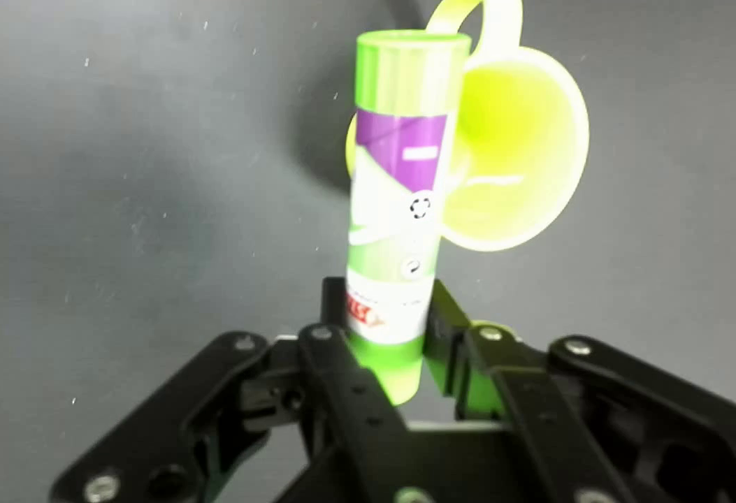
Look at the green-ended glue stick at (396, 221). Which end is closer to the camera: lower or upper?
Upper
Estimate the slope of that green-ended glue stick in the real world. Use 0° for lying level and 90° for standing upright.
10 degrees
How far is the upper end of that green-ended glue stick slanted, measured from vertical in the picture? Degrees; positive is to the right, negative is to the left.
5
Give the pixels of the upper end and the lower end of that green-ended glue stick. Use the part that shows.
(414, 30) and (380, 401)
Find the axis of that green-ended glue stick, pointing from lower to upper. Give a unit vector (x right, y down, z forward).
[0.06, -0.92, -0.39]
